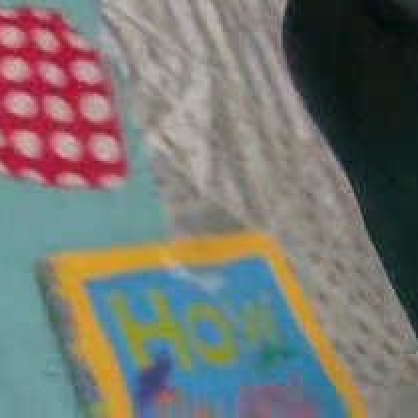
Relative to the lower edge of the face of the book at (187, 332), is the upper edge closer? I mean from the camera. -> no
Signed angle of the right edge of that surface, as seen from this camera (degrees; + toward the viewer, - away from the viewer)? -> -33
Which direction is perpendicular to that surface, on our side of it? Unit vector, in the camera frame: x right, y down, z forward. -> (0.51, -0.52, -0.69)
